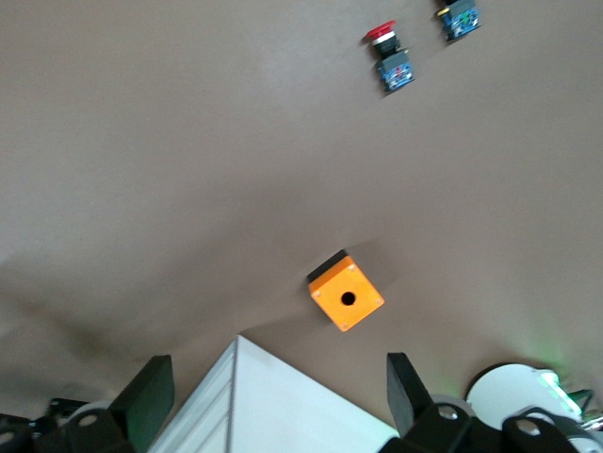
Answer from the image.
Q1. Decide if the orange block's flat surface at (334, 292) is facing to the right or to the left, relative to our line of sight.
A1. right

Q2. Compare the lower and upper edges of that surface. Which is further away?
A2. lower

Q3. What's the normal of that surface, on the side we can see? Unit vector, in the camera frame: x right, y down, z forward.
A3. x=0.08, y=0.27, z=-0.96

